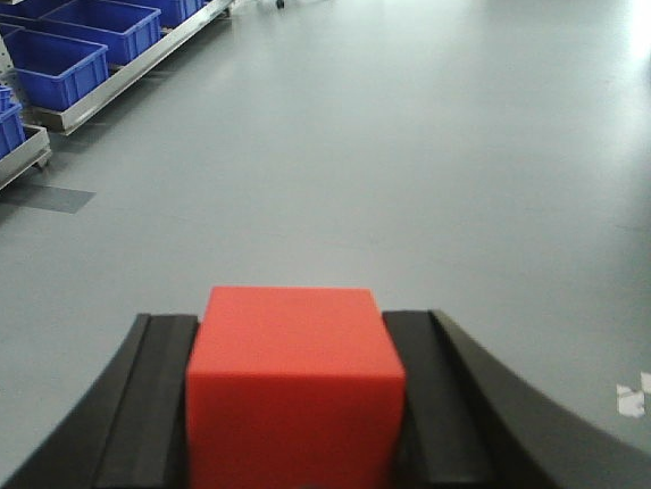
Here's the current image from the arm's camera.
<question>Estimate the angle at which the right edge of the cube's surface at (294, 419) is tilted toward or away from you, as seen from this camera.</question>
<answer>Away from me by 3°.</answer>
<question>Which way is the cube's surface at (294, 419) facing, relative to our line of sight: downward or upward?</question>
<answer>Downward.</answer>
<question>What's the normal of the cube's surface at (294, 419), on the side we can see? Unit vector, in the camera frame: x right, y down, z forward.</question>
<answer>x=0.09, y=0.43, z=-0.90</answer>
